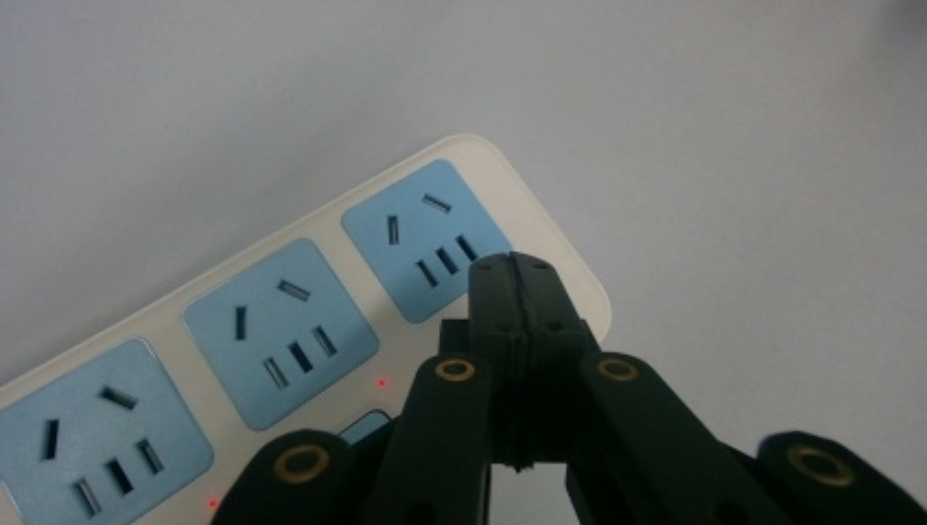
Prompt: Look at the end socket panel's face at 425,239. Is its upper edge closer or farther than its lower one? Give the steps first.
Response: Normal (right, down, forward): x=0.19, y=-0.27, z=-0.94
Result: farther

